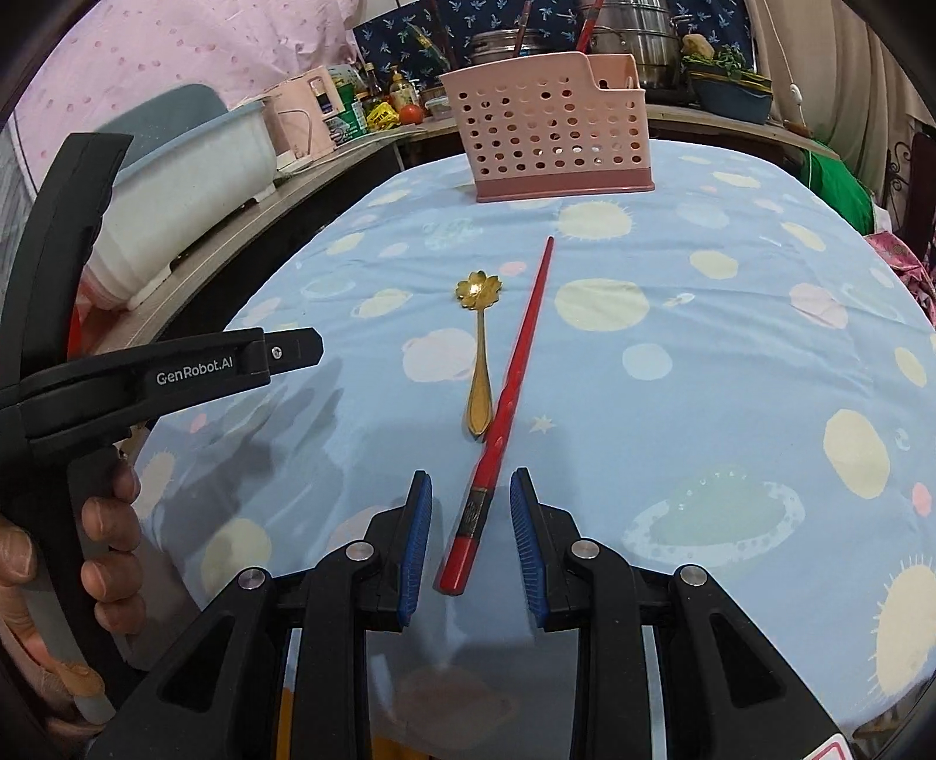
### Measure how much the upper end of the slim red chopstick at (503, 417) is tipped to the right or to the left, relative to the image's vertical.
16 deg right.

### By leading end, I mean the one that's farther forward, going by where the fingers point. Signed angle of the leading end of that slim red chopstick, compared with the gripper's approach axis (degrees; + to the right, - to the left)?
20

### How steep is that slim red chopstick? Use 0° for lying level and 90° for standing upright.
1 deg.

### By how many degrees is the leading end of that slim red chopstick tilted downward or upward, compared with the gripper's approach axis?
37 deg up.

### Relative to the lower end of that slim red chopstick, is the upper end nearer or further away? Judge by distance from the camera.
Further away.

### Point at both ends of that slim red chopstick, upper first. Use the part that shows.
(551, 237) and (447, 595)

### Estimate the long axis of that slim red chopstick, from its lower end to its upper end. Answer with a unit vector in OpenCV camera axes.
[0.28, -0.73, 0.62]

